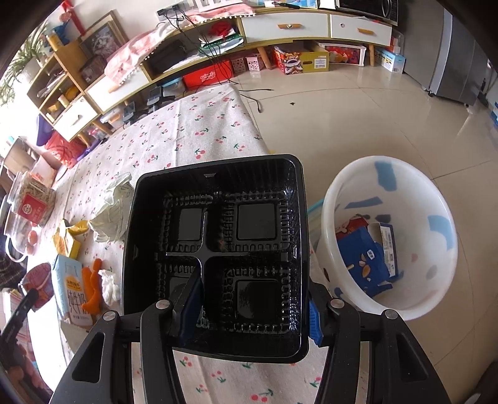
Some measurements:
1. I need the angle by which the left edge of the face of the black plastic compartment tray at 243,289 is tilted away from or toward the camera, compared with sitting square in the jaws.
9 degrees away
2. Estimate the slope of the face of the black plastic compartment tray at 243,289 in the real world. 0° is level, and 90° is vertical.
3 degrees
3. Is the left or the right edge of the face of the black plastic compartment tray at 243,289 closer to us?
Right
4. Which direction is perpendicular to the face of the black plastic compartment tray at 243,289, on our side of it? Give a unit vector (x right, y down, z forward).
(-0.16, -0.41, -0.90)
